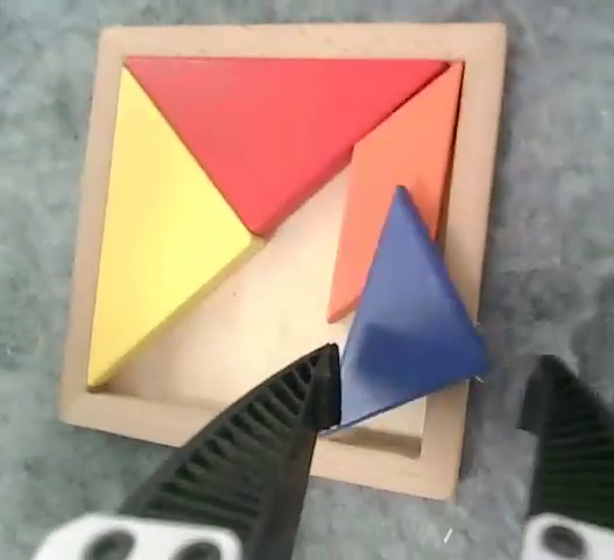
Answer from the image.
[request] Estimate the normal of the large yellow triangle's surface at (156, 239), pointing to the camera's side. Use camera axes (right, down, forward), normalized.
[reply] [-0.39, -0.03, -0.92]
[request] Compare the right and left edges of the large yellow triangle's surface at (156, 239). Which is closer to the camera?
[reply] Right.
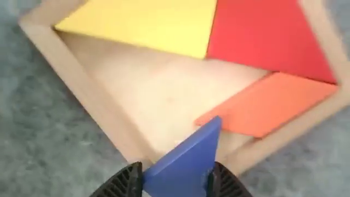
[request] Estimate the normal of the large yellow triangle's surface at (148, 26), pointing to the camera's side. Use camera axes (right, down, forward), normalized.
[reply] [0.06, 0.10, -0.99]
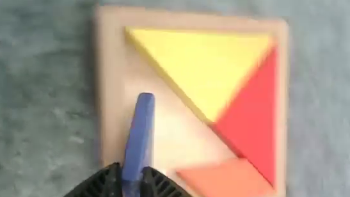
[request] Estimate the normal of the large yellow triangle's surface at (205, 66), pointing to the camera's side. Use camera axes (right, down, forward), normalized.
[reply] [0.52, 0.00, -0.85]
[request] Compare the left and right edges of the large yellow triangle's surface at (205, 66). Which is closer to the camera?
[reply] Left.
